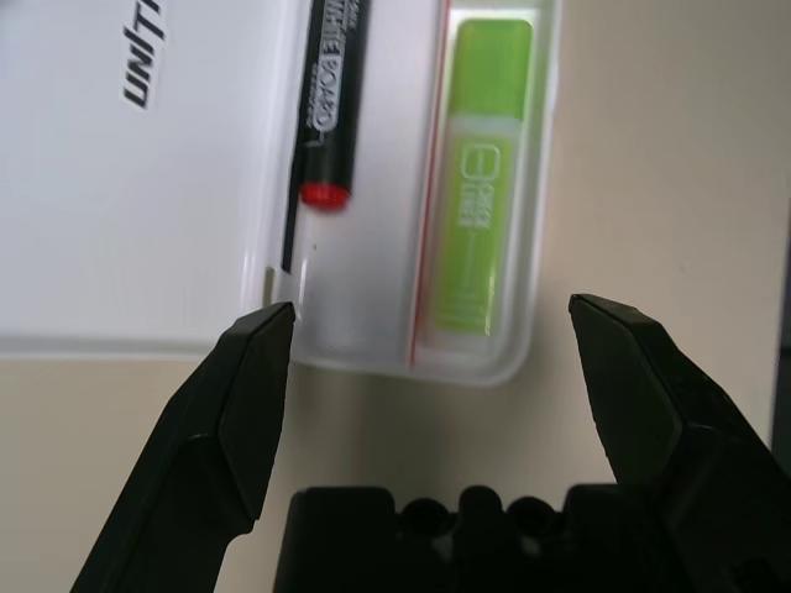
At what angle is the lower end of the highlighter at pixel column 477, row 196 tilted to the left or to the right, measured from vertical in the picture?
8 degrees left

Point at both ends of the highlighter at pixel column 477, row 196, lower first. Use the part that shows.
column 454, row 351 and column 502, row 19

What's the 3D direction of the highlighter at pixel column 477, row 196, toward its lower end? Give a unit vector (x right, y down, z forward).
x=-0.15, y=0.99, z=-0.05

